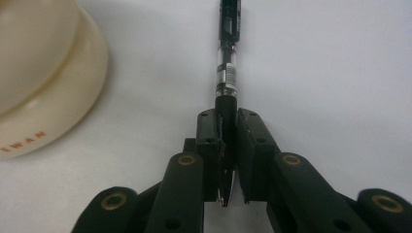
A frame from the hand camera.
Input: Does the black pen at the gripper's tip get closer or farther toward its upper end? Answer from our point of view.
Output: Farther.
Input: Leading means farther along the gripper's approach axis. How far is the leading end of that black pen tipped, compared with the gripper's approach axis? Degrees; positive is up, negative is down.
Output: 56
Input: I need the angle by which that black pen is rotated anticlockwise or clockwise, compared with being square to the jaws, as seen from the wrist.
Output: Clockwise by 2°.
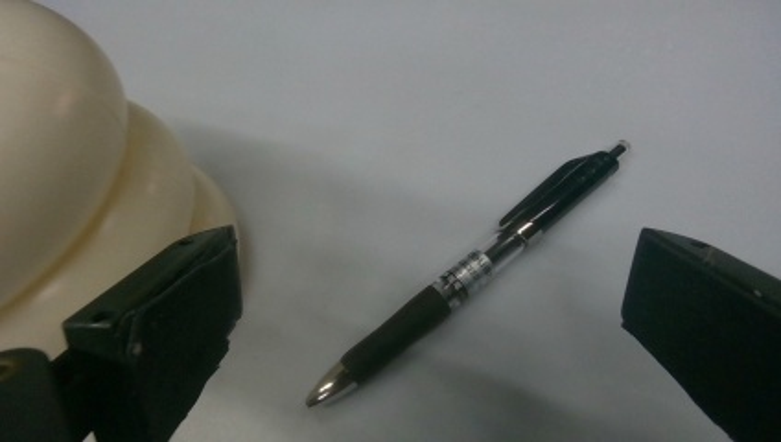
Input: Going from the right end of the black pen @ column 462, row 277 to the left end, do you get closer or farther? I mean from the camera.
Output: Closer.
